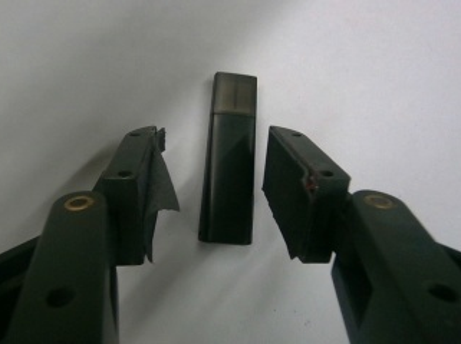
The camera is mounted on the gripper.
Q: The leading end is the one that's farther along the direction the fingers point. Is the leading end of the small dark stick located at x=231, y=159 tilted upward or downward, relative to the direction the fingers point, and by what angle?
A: 66 degrees upward
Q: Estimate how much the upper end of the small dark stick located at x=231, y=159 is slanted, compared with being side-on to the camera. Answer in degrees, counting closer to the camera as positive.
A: -10
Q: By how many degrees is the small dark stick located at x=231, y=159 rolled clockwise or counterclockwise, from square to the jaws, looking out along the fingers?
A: 6 degrees clockwise
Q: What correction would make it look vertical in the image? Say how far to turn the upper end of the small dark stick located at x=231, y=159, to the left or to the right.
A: turn it 5 degrees to the left
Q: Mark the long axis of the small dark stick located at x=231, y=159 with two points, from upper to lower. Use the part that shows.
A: x=238, y=73 and x=224, y=244
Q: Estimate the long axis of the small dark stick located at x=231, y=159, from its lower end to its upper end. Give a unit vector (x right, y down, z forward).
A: x=0.08, y=-0.99, z=0.12
